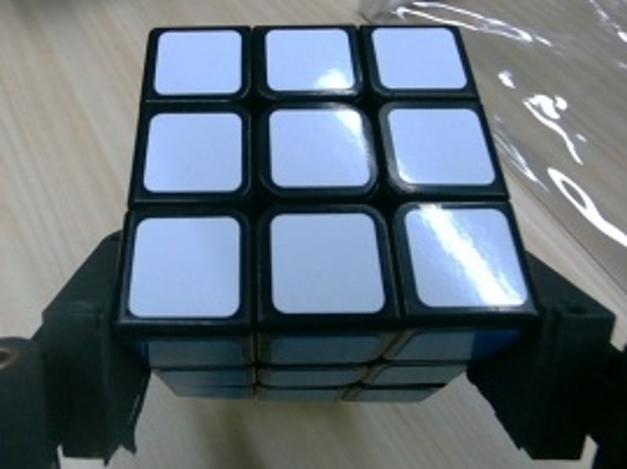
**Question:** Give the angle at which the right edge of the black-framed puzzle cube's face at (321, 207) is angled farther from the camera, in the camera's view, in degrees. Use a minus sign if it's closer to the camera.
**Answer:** 6

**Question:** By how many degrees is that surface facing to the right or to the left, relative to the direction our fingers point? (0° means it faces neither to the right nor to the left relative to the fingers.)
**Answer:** 1 degree left

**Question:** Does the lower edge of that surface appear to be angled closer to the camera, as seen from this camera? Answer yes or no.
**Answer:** yes

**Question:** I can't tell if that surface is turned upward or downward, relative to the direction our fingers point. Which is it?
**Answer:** up

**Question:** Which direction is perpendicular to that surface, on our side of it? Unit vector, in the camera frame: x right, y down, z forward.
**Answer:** [0.09, -0.43, -0.90]

